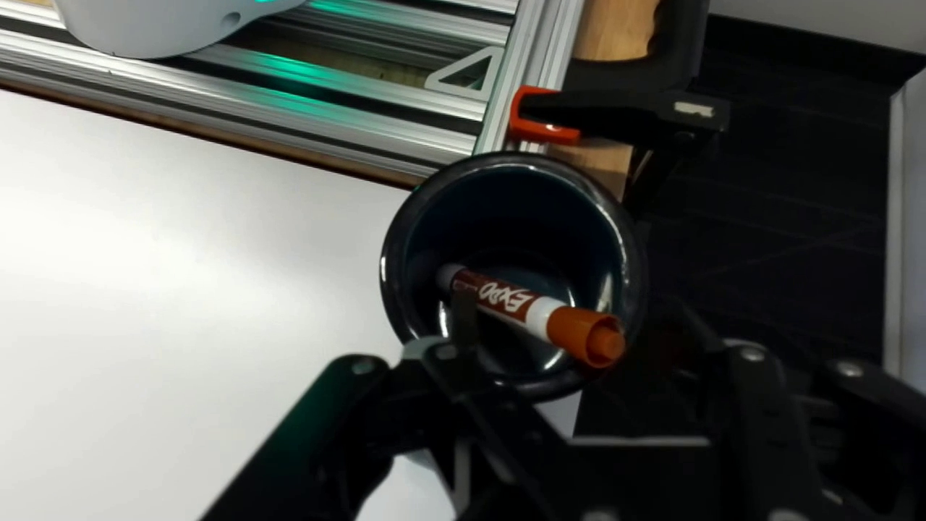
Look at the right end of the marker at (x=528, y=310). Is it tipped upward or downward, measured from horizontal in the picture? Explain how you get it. Ends: right (x=622, y=355); left (x=439, y=268)
Result: down
